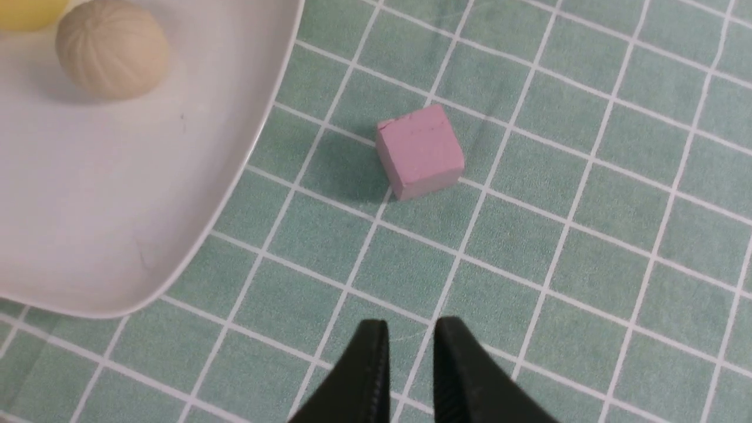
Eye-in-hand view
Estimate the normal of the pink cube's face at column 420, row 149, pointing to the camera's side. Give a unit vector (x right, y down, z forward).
(0.03, -0.24, -0.97)

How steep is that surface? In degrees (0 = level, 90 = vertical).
1 degree

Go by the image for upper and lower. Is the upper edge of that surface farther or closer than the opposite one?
farther

